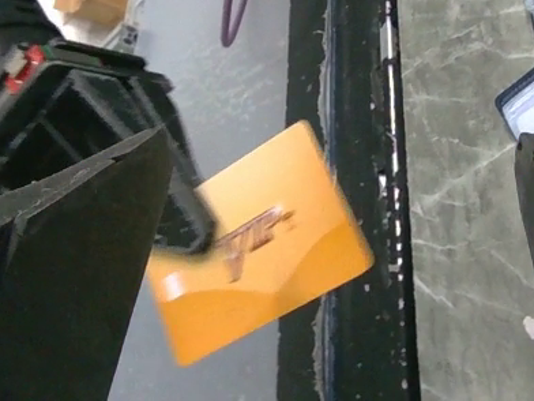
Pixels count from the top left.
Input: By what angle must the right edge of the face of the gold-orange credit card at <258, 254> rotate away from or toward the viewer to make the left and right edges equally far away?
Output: turn it away from the viewer by 33°
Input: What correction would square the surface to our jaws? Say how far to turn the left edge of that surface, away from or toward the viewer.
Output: turn it toward the viewer by 23°
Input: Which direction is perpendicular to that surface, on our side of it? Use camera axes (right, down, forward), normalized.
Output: (-0.53, 0.04, -0.84)
